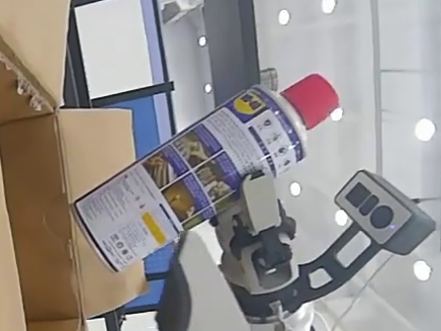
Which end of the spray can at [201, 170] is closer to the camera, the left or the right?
left
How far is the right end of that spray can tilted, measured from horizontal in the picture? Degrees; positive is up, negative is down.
34
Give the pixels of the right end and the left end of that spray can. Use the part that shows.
[329, 83] and [92, 244]
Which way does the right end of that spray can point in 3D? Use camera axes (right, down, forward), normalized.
(0.81, -0.56, 0.18)
